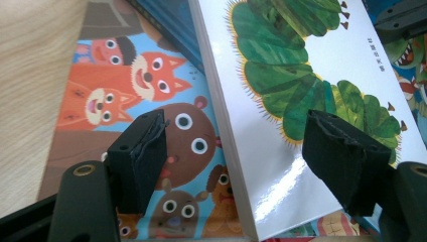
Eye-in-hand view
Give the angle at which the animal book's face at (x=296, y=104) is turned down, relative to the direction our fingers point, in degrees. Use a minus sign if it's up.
-32
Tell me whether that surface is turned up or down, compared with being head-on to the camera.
Up
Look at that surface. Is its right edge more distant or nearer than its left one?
More distant
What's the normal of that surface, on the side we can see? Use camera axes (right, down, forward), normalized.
x=0.28, y=-0.25, z=-0.93
